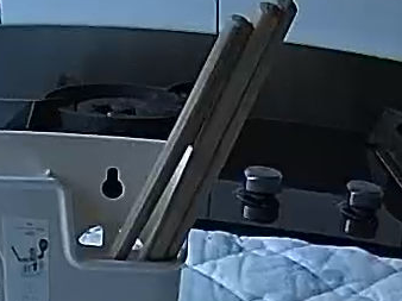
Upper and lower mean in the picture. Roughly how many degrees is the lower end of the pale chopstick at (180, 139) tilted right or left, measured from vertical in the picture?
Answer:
Left by 28°.
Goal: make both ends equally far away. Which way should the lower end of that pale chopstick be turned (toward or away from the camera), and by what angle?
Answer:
Turn it toward the camera by 43°.
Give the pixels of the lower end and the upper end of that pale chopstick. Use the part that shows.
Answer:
(113, 261) and (244, 18)
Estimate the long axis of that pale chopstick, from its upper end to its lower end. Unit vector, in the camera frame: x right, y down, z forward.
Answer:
[-0.38, 0.64, 0.66]
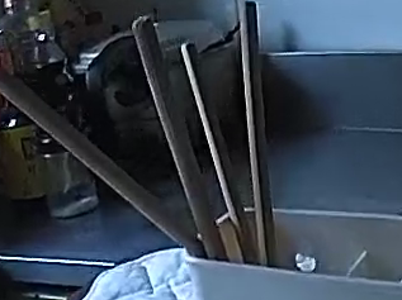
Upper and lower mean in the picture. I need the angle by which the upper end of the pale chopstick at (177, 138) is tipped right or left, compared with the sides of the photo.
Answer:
Left by 18°.
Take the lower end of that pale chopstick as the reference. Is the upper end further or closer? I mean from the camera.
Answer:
Closer.
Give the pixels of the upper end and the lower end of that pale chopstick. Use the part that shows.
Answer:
(138, 18) and (217, 260)
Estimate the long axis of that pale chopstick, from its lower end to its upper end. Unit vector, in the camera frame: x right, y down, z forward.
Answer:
[-0.30, -0.91, -0.29]
